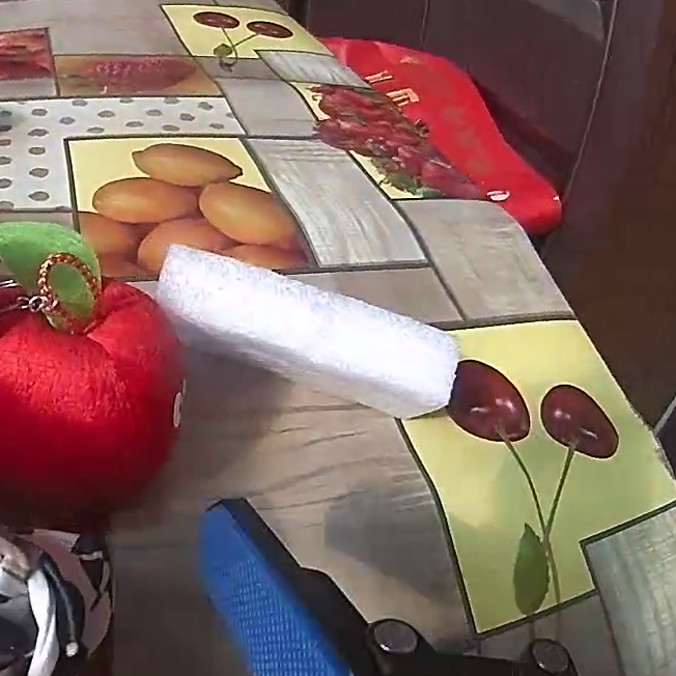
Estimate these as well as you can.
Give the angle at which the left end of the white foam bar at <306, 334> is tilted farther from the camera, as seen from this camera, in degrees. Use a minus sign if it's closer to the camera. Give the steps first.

Ends: left <157, 276>; right <451, 396>
Axis, right to left (right, down, forward): (-0.92, -0.35, -0.18)
Result: -8

